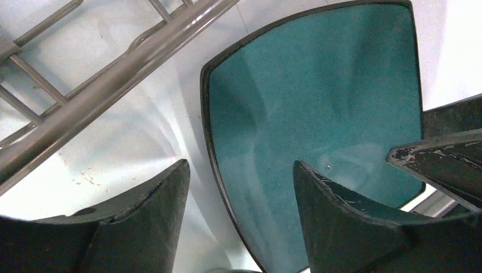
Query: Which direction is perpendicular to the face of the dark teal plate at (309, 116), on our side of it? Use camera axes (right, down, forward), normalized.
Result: [0.35, 0.20, -0.91]
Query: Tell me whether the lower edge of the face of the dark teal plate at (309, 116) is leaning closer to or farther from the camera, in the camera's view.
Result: Farther
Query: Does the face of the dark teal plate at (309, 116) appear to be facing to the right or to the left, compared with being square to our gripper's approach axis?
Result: Right
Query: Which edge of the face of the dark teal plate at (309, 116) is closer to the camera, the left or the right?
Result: Left
